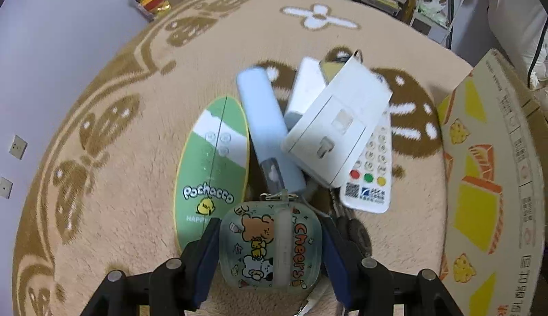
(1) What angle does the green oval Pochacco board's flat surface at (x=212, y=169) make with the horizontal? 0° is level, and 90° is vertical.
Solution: 2°
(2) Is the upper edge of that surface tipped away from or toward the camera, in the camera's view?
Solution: away
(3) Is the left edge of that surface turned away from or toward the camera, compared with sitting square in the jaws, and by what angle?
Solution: 1° toward
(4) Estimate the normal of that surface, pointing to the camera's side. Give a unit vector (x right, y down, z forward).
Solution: [0.05, -0.39, -0.92]
